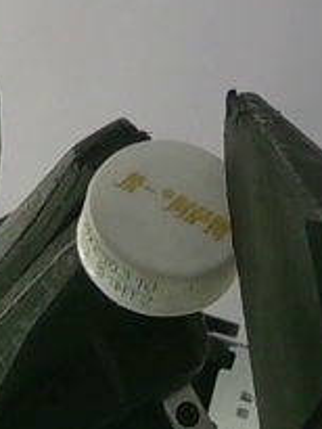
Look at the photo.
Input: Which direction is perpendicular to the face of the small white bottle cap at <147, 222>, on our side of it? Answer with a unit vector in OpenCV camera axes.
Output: (0.02, -0.49, -0.87)
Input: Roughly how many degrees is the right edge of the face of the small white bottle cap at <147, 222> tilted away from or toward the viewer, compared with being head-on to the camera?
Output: 0 degrees
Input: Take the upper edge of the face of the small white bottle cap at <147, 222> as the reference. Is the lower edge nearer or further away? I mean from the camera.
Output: Nearer
